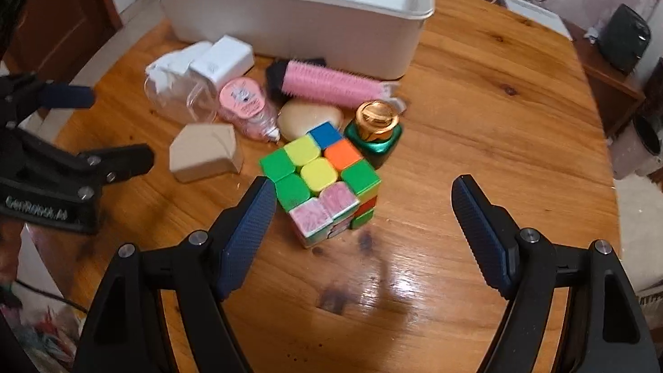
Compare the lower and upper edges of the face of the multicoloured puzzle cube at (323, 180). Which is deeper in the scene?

upper

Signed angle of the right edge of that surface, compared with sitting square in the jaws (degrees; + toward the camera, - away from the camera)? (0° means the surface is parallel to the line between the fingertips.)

-5

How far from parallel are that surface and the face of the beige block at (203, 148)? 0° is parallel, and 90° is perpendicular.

2 degrees

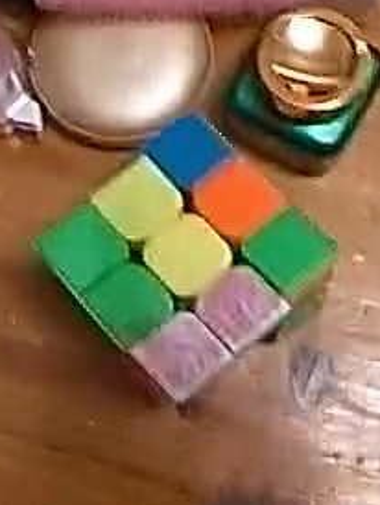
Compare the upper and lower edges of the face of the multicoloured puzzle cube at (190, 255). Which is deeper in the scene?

upper

